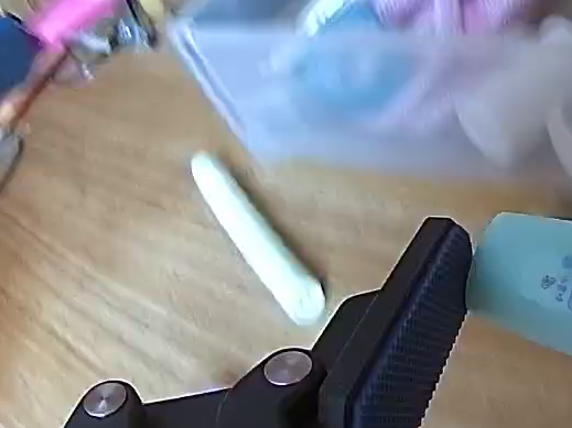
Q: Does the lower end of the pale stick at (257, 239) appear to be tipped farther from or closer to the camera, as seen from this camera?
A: Closer.
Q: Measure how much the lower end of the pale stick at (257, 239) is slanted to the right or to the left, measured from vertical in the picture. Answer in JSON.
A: {"direction": "right", "degrees": 37}
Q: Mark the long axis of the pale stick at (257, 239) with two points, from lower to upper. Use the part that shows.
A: (323, 323) and (197, 152)
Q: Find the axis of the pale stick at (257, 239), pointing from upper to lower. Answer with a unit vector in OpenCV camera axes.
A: [0.42, 0.48, -0.77]
